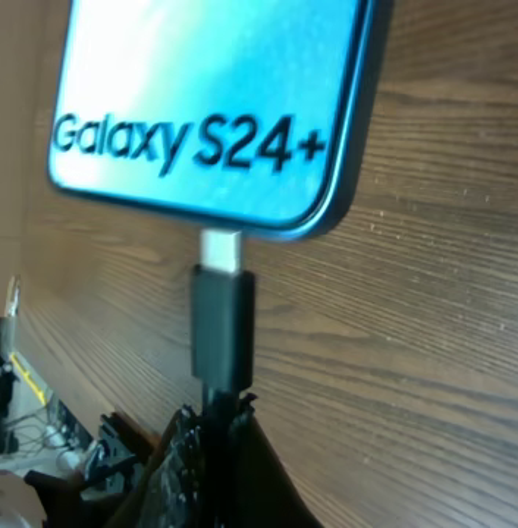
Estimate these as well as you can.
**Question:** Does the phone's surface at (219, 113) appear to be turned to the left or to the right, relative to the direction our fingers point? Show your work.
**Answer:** Normal (right, down, forward): (-0.54, -0.05, -0.84)
Fingers: (-0.05, -0.42, 0.91)
Result: To the left.

